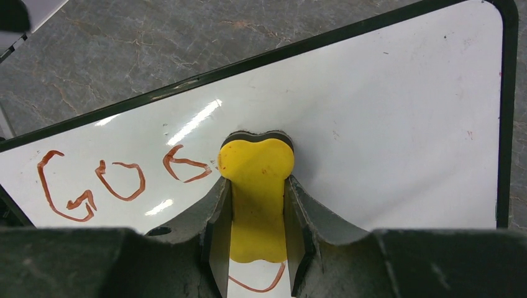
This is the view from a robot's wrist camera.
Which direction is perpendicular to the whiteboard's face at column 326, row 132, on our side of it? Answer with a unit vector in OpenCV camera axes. x=0.05, y=0.45, z=-0.89
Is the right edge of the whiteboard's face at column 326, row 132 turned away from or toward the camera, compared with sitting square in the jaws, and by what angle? 3 degrees away from the camera
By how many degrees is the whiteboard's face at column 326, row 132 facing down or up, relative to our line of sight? 24 degrees down
